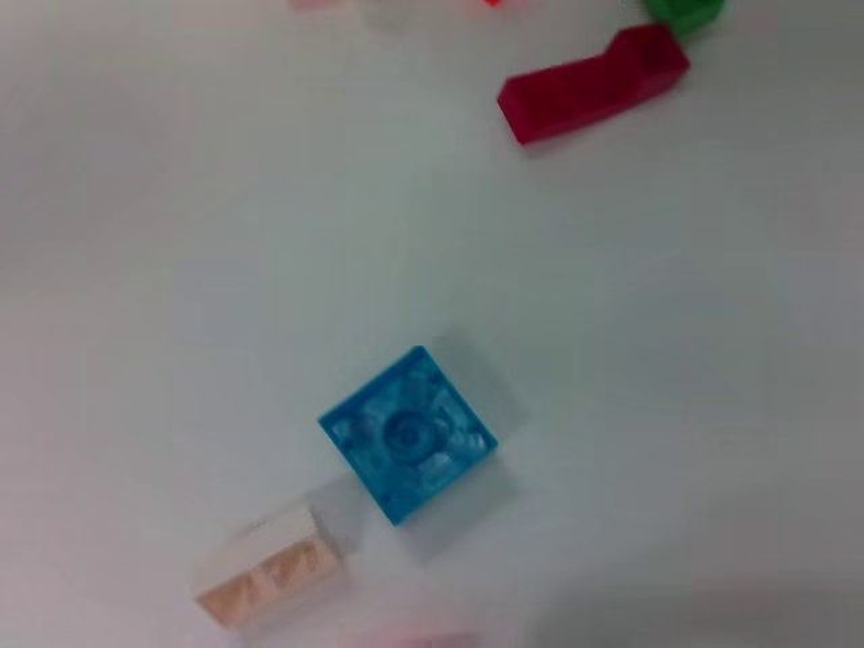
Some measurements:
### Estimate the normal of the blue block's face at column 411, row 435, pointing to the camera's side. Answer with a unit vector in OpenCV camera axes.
(-0.05, -0.27, -0.96)

